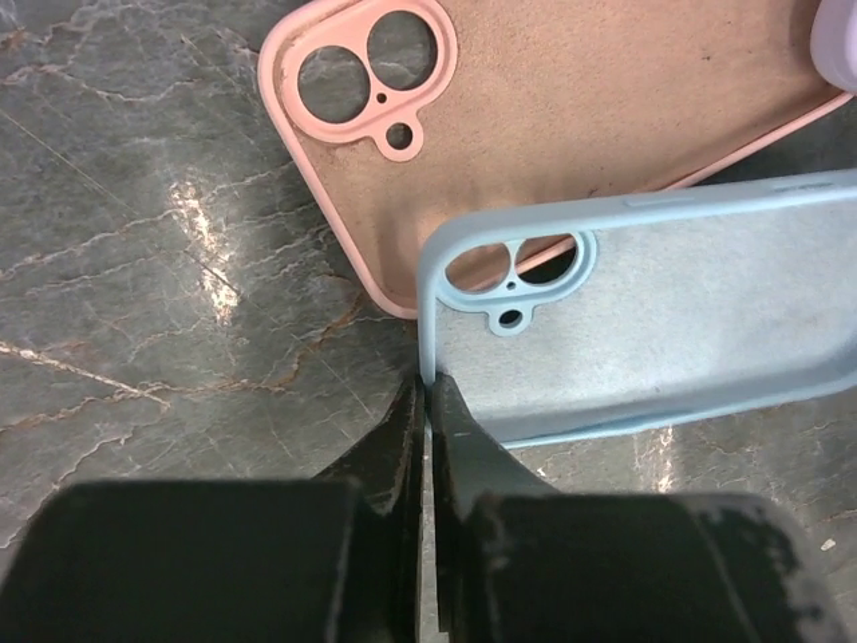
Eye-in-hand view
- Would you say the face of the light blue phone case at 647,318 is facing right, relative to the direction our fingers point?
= yes
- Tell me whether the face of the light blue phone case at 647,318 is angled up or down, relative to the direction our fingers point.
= up
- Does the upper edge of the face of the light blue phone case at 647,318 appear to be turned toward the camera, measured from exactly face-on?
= yes
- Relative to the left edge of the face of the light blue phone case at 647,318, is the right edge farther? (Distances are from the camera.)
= yes
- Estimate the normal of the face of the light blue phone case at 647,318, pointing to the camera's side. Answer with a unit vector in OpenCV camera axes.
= [0.17, 0.52, -0.83]
